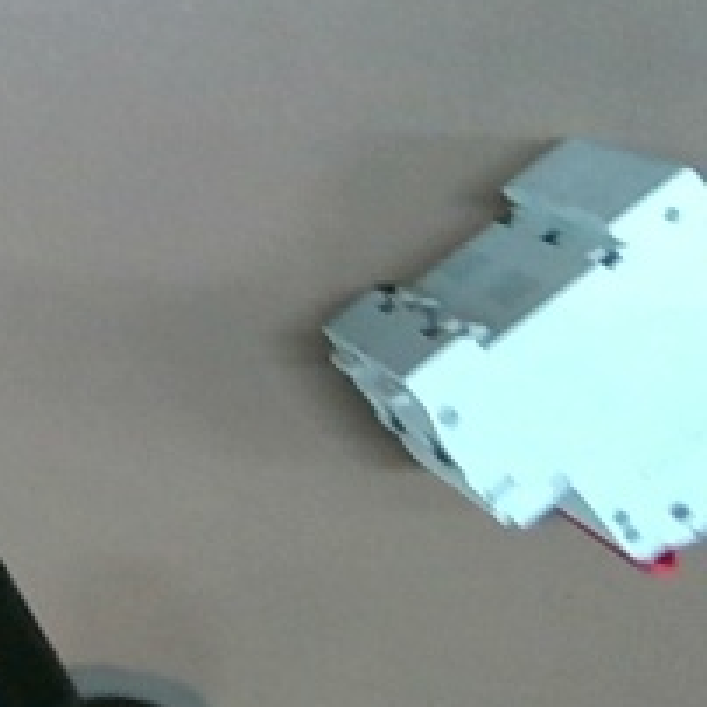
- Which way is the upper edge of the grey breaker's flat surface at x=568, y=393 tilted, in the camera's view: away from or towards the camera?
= Towards the camera
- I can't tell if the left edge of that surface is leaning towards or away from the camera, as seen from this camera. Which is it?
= Towards the camera
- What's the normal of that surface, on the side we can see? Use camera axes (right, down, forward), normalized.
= x=0.46, y=0.32, z=-0.83
